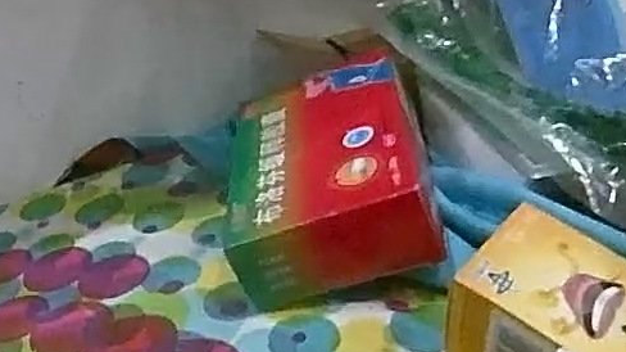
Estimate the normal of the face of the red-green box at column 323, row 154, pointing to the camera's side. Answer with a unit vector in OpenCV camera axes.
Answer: [-0.41, -0.77, -0.49]
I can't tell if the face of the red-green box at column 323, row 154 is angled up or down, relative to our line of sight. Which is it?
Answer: Up.
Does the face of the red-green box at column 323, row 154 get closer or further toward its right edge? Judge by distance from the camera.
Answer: Closer.
